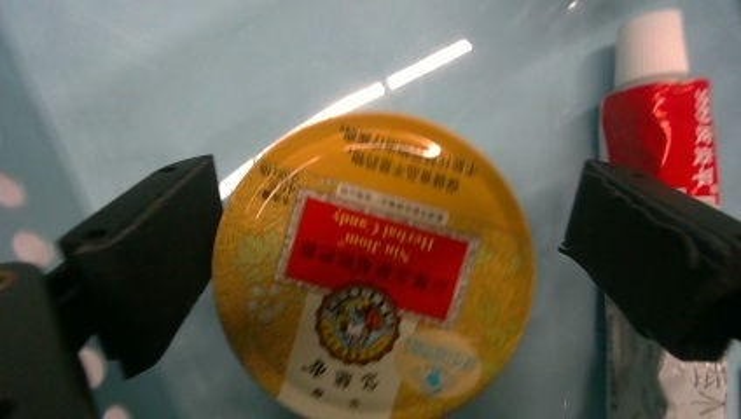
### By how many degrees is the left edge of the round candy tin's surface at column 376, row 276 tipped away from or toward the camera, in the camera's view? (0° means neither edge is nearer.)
Toward the camera by 1 degree.

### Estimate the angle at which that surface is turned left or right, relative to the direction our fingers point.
0 degrees.

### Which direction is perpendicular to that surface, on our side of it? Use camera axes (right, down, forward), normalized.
(0.00, 0.00, -1.00)

